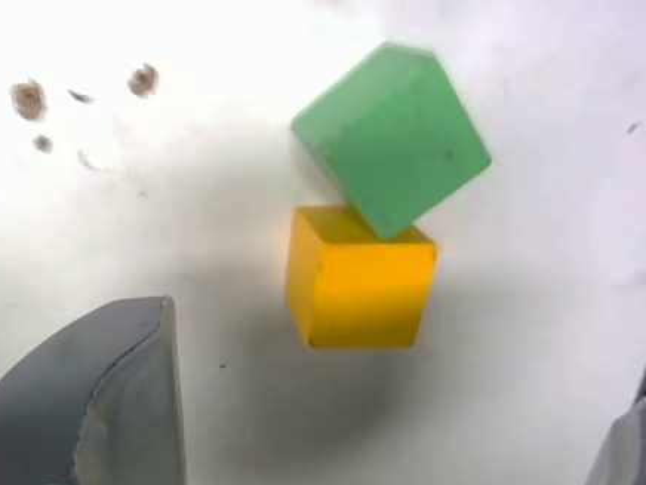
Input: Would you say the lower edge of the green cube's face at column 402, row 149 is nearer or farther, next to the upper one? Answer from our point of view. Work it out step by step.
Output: Normal (right, down, forward): (0.21, 0.36, -0.91)
Result: farther
